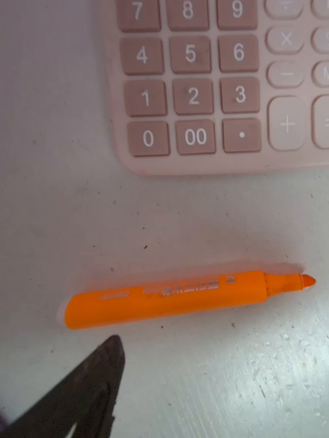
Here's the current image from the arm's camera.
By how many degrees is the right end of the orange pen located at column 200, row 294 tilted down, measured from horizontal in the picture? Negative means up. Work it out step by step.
Ends: right column 315, row 276; left column 64, row 316
Result: -9
